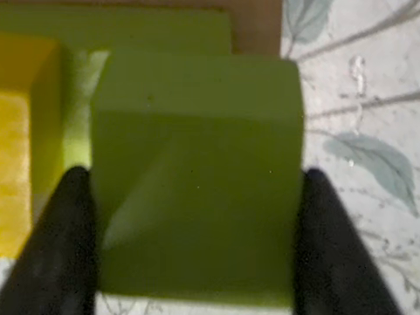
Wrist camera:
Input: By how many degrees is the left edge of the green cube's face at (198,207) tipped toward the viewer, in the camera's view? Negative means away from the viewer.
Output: -7
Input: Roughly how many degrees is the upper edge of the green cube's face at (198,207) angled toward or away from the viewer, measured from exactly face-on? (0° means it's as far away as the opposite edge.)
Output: 39° toward.
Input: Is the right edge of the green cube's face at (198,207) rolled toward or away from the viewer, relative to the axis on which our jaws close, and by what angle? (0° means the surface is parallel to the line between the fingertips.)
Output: 6° toward.
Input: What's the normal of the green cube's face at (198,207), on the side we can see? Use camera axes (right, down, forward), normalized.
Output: [-0.07, 0.58, -0.81]
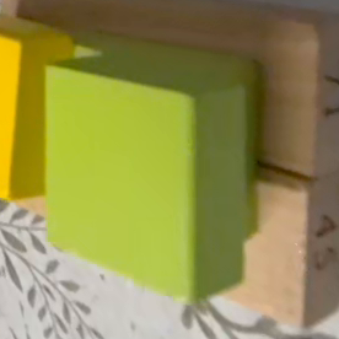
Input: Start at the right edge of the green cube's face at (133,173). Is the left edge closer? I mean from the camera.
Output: Nope.
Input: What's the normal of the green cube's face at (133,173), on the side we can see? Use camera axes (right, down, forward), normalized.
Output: [-0.57, 0.17, -0.80]
